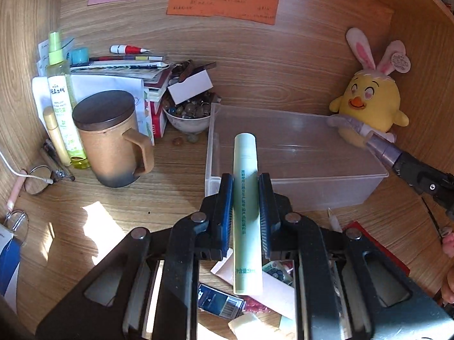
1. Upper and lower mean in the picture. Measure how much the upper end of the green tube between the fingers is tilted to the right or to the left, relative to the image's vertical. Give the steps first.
Ends: upper <245, 133>; lower <248, 294>
Result: 1° left.
